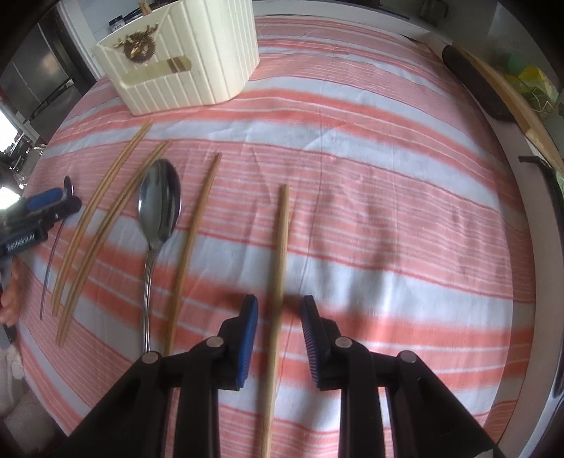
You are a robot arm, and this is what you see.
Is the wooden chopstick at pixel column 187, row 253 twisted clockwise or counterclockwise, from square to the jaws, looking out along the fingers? Clockwise
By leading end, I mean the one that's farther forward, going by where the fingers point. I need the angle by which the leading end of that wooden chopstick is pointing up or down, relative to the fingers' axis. 57 degrees up
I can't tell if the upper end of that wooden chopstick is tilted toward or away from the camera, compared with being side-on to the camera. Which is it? Away
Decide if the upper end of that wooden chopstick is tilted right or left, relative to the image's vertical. Right
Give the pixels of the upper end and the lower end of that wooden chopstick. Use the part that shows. column 220, row 153 and column 167, row 356
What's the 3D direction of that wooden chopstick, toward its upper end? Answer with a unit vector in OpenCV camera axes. (0.15, -0.92, 0.37)
